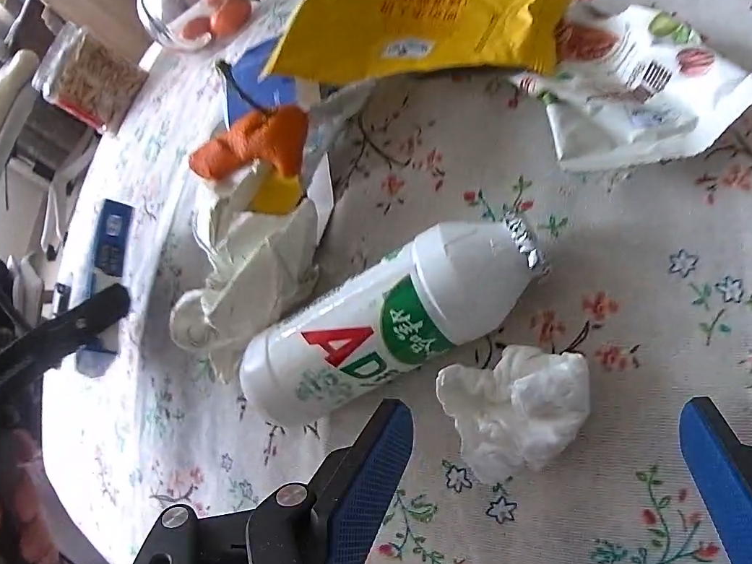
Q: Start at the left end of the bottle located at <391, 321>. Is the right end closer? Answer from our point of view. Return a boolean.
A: true
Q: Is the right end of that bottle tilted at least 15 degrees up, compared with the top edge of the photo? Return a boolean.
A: true
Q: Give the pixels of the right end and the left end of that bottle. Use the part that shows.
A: <536, 240> and <250, 405>
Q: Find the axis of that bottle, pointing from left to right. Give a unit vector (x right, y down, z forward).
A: (0.82, -0.48, -0.32)
